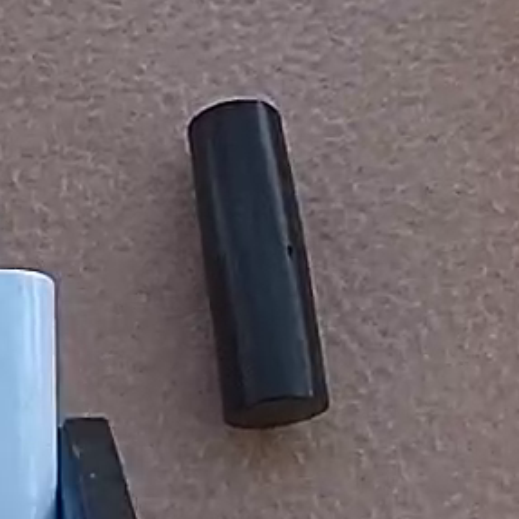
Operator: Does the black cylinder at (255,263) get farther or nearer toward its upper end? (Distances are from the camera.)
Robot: farther
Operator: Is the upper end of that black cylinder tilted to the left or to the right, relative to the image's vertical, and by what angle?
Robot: 9° to the left
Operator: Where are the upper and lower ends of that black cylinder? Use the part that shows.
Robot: (227,99) and (279,427)
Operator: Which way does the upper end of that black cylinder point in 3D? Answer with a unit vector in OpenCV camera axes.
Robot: x=-0.15, y=-0.92, z=0.37
